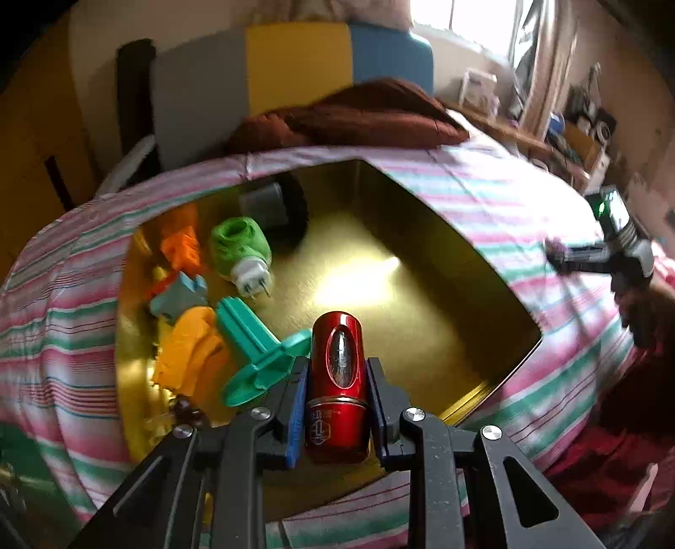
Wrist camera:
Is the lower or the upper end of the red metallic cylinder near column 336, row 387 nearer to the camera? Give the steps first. Ends: lower column 335, row 463; upper column 338, row 311
Axis, upper to lower (right, down, forward): [-0.01, 0.68, -0.73]
Result: Lower
